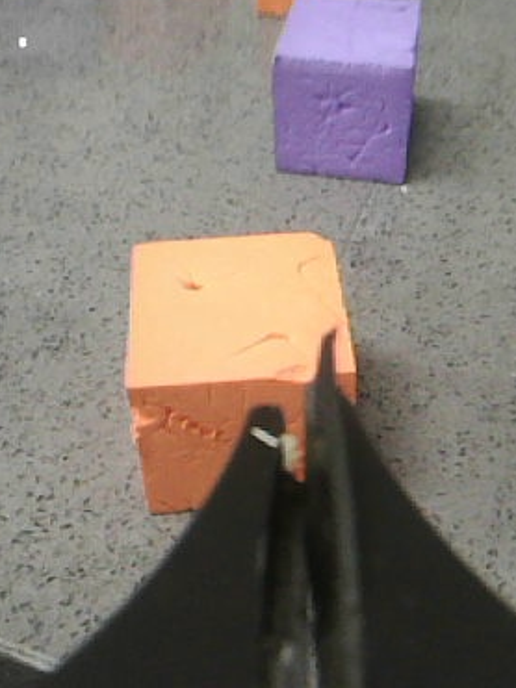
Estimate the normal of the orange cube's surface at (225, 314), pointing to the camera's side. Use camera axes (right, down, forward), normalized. (-0.01, -0.67, -0.74)
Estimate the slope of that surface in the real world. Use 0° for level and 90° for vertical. 1 degree.
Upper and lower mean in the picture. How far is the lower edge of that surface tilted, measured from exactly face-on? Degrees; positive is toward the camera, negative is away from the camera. 44
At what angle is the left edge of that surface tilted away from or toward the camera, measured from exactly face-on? 3 degrees away.
